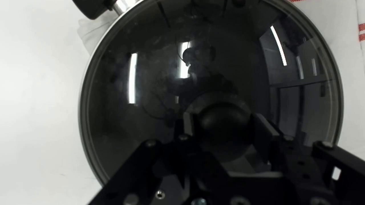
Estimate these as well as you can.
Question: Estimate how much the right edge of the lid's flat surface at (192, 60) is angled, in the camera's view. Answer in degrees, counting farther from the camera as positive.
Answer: 3

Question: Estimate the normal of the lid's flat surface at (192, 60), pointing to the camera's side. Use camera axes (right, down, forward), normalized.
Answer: x=0.00, y=0.16, z=-0.99

